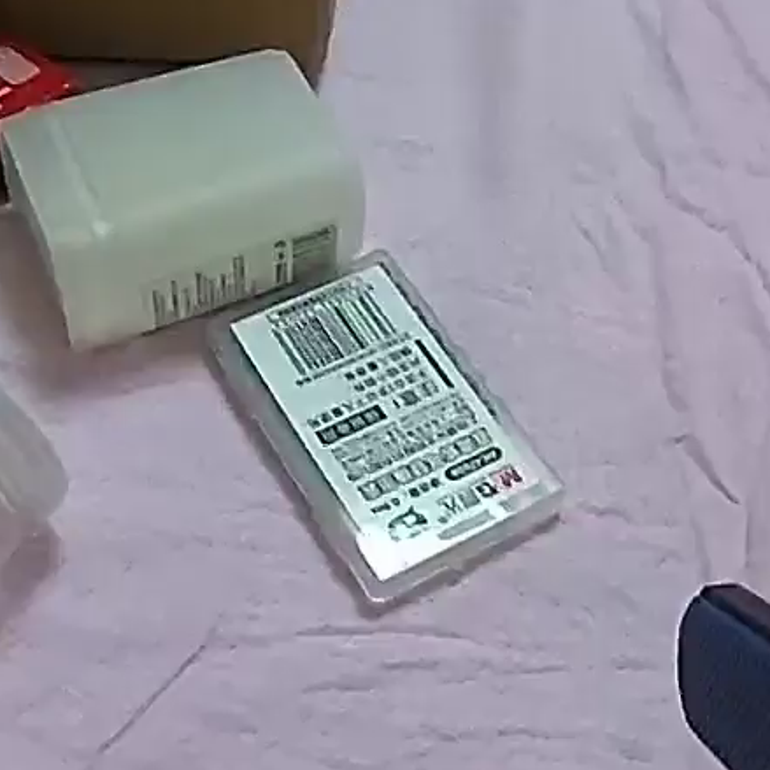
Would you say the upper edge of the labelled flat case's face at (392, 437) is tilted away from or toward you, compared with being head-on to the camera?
away

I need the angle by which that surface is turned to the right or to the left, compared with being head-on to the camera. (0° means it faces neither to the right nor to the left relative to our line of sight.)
right by 5 degrees

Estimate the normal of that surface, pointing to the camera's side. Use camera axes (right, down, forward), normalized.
[0.08, -0.56, -0.82]

